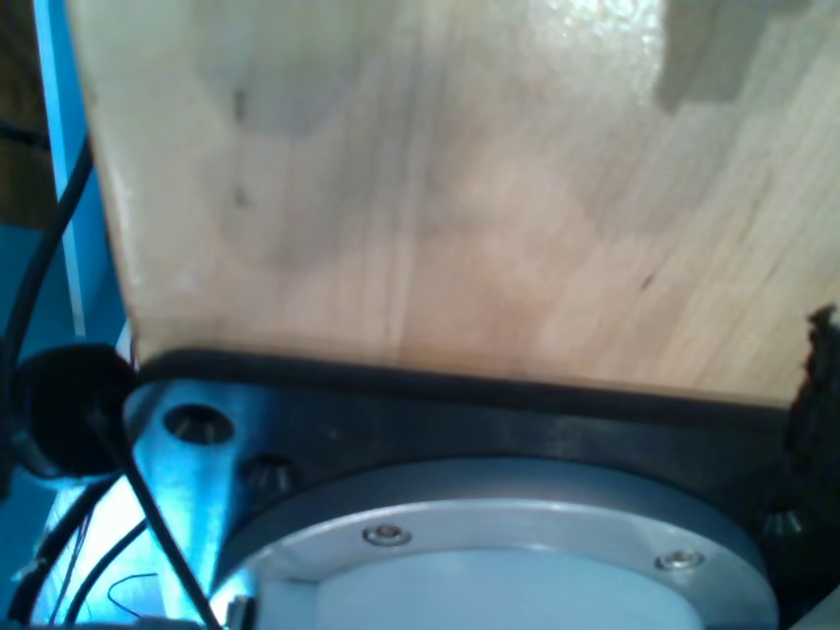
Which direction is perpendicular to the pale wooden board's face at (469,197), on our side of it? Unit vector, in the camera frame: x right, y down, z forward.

[-0.02, 0.71, -0.70]

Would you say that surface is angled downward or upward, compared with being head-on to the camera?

downward

